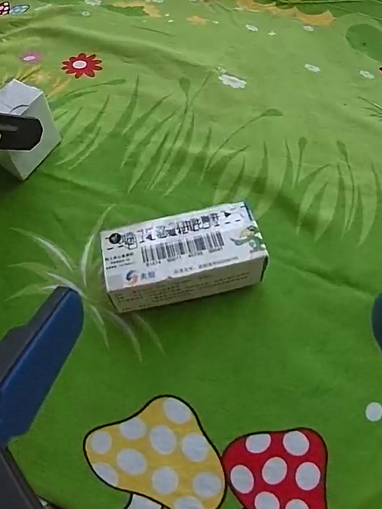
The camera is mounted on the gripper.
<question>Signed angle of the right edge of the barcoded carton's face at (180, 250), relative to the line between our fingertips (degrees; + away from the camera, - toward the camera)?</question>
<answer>2</answer>
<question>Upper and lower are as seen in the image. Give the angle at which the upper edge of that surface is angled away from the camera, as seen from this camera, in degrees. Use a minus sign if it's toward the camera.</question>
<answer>30</answer>
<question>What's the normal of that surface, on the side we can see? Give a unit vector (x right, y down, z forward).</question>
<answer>[-0.05, -0.48, -0.87]</answer>
